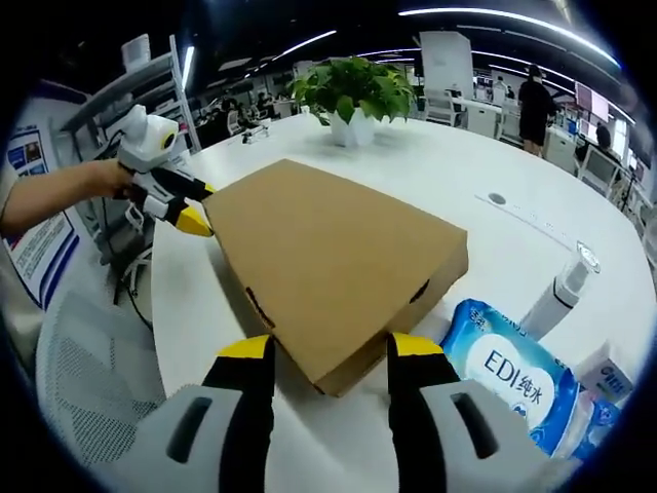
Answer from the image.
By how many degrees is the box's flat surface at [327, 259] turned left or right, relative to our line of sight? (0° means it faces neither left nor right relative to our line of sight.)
13 deg left.
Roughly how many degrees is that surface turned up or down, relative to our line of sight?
45 deg up.
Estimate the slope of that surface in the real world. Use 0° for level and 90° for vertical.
1 deg.
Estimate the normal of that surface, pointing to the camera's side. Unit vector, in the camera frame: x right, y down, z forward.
(-0.16, -0.74, -0.65)
